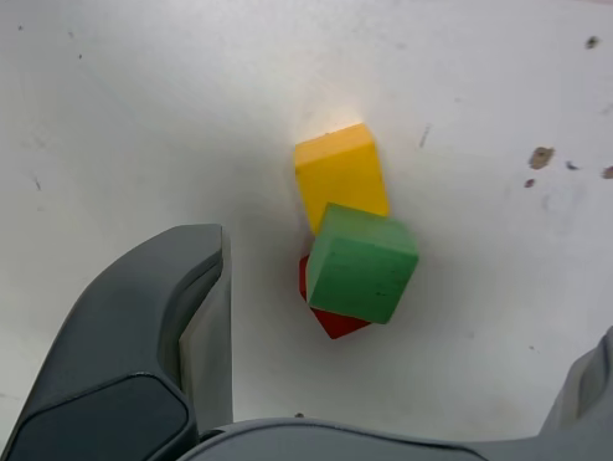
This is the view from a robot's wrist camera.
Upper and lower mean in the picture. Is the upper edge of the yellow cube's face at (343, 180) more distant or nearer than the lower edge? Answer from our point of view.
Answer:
Nearer.
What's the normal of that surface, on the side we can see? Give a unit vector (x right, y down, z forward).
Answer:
x=0.01, y=0.42, z=-0.91
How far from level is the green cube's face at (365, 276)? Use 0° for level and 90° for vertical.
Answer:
3 degrees.
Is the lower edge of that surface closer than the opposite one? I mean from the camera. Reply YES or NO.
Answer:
NO
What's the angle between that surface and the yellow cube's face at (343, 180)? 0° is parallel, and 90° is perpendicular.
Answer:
2 degrees.
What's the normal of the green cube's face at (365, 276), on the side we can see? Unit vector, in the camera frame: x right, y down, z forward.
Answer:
x=-0.01, y=0.42, z=-0.91
